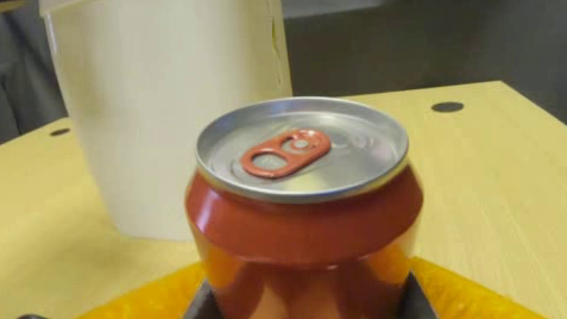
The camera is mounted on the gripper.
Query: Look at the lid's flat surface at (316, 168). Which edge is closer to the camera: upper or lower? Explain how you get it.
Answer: Normal (right, down, forward): [-0.07, -0.80, -0.60]
Result: the lower edge
